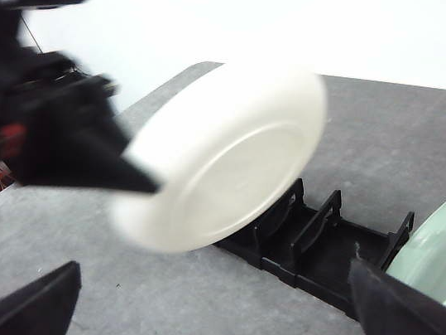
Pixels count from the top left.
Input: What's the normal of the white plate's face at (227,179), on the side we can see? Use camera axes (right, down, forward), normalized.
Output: [0.55, 0.62, -0.55]
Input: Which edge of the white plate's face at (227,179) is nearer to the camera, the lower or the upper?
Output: Upper
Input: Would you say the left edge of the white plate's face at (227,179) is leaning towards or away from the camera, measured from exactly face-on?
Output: Towards
